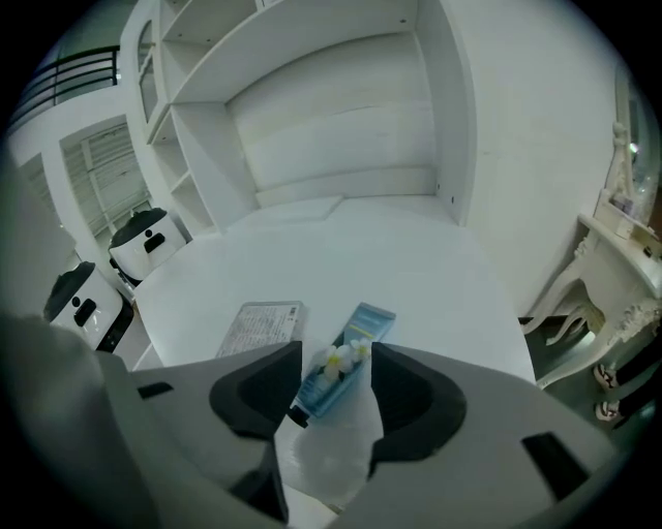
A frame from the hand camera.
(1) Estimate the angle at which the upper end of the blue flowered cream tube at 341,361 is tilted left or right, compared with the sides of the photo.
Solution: 37 degrees right
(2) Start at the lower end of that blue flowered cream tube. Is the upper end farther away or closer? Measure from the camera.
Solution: farther away
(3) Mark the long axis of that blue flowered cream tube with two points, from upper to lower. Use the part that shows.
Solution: 379,304 and 293,420
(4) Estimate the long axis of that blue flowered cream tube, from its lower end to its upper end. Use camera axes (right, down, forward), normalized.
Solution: (0.59, -0.43, 0.68)
